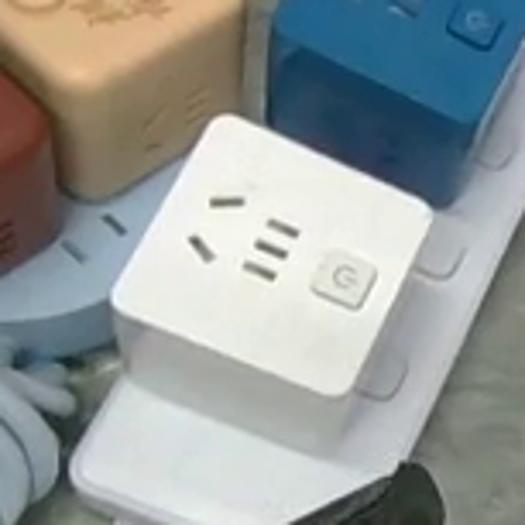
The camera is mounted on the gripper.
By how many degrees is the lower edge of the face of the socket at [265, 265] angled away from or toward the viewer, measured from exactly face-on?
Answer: Toward by 21 degrees.
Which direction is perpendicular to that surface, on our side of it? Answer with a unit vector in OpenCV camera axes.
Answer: [0.00, -0.36, -0.93]
